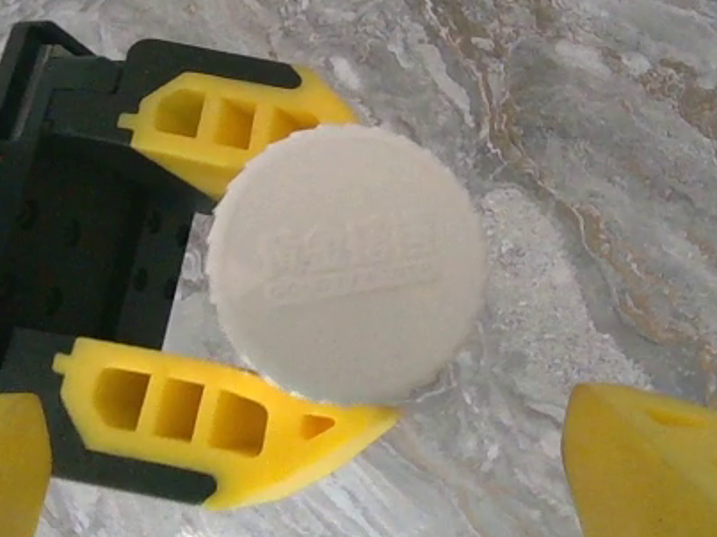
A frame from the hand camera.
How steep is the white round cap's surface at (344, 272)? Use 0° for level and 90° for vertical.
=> 25 degrees
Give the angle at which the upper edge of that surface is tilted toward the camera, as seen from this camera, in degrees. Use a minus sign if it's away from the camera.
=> -8
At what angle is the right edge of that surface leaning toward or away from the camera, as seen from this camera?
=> 4 degrees away
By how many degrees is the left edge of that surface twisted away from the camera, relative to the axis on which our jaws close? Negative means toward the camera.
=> -1
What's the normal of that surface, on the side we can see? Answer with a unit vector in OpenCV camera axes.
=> [0.09, -0.14, -0.99]
